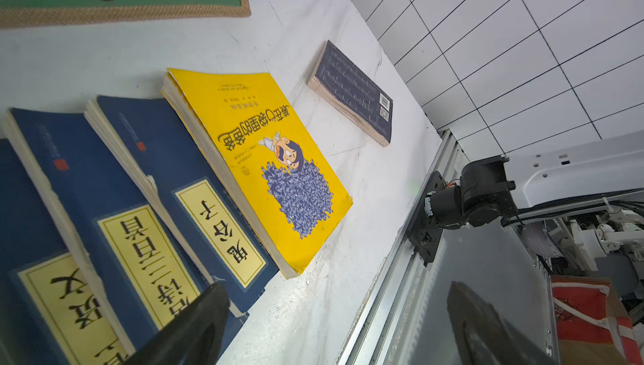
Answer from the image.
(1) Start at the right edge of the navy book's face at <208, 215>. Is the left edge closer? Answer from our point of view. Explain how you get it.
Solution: Normal (right, down, forward): [0.71, -0.42, -0.56]
Result: Yes
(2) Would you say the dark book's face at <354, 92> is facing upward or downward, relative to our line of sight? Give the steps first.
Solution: Normal (right, down, forward): [0.57, -0.33, -0.75]
Result: Up
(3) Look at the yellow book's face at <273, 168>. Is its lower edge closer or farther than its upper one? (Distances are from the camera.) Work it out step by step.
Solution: Normal (right, down, forward): [0.69, -0.38, -0.62]
Result: Closer
